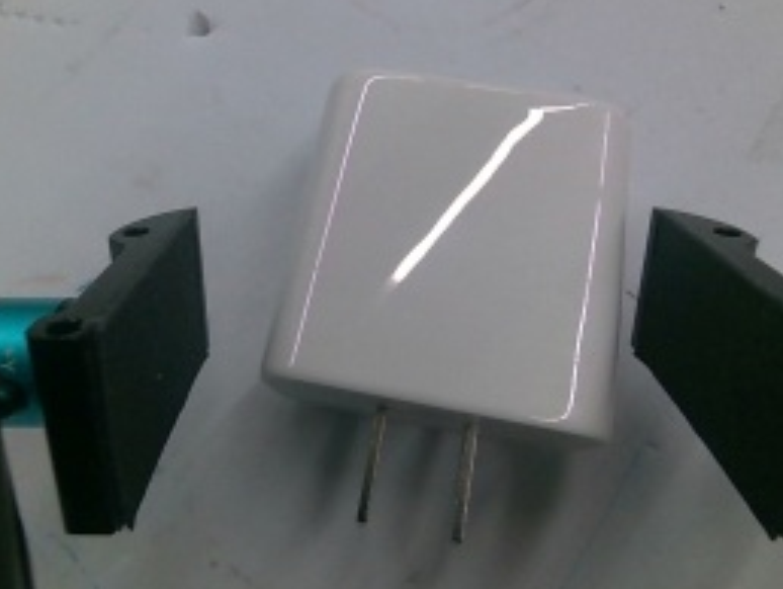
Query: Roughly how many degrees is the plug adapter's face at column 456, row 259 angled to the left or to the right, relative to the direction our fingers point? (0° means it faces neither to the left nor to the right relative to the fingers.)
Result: Left by 3 deg
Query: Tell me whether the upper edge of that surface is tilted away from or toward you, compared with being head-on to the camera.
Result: Away
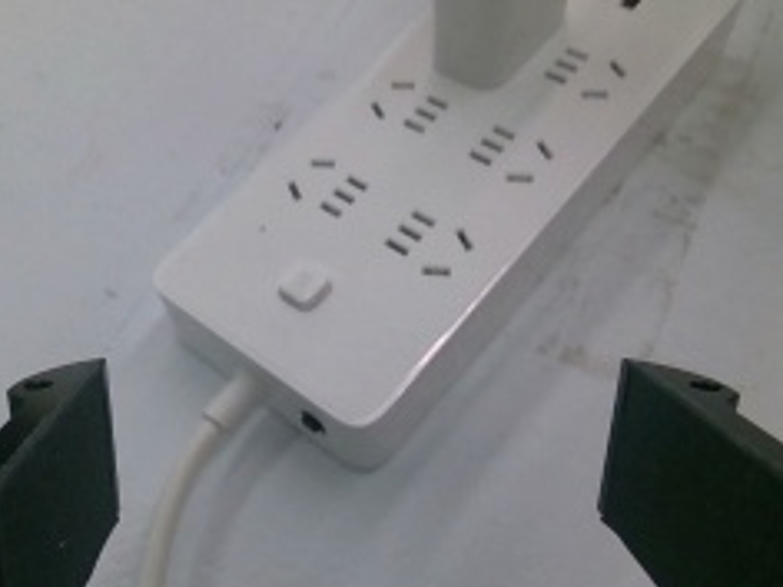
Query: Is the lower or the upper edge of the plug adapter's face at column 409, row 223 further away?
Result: Upper
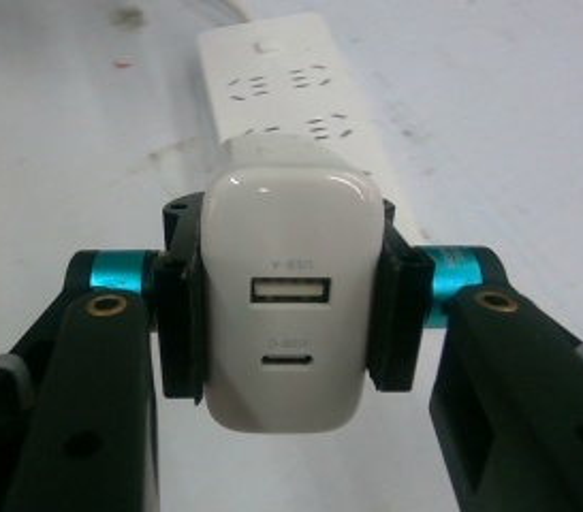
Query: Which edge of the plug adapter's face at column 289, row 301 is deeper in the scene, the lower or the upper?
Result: Lower
